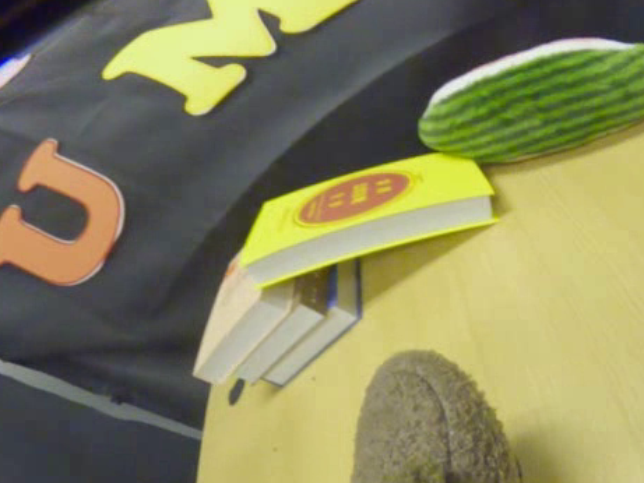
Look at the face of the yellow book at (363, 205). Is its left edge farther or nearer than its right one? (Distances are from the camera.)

farther

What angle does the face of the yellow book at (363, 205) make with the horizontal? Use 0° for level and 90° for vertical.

29 degrees

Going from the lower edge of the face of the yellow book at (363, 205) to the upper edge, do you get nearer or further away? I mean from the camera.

further away

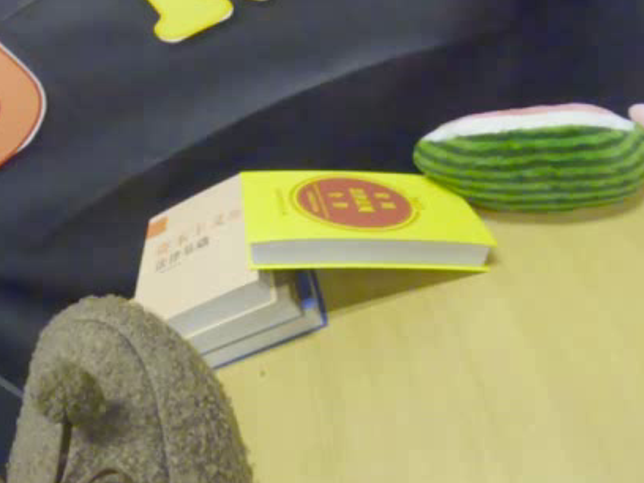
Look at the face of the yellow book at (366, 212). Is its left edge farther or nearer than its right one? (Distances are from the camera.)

nearer

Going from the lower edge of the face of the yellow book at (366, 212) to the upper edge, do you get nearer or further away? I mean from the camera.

further away

